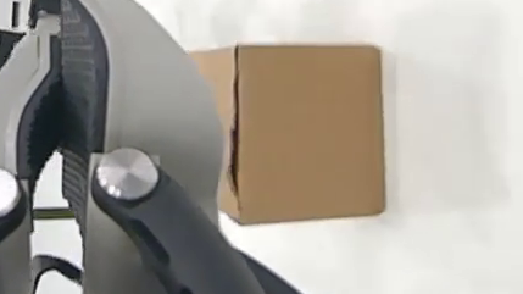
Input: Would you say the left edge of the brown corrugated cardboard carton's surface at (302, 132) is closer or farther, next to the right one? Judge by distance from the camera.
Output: Closer.
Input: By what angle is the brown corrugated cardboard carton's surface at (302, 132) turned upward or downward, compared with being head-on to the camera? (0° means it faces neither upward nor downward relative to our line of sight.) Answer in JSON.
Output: {"direction": "down", "degrees": 8}
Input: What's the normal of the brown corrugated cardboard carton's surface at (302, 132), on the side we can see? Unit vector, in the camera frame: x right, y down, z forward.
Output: x=0.39, y=0.15, z=-0.91
